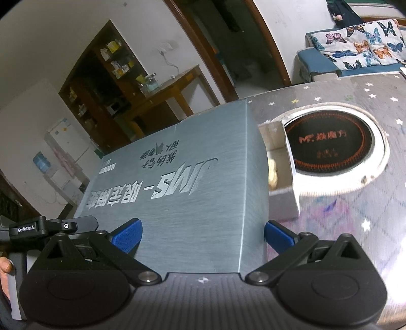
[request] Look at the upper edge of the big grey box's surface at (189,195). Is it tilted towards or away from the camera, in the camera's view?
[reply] away
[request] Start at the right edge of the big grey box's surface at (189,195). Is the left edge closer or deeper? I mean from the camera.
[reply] deeper
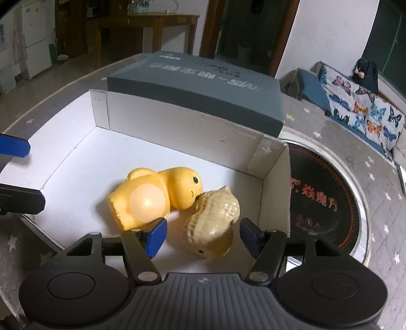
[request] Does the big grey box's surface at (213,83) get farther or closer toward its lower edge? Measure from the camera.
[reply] closer
